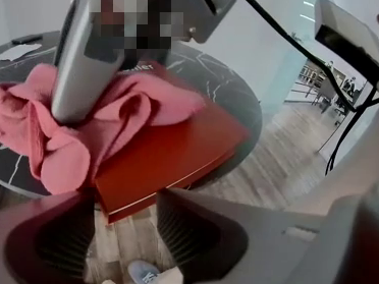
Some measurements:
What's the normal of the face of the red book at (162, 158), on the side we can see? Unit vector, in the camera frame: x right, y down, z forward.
x=0.39, y=-0.60, z=-0.70
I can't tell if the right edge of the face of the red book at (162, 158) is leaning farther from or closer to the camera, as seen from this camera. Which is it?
Farther.
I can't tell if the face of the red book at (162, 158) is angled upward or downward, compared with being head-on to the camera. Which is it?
Up.
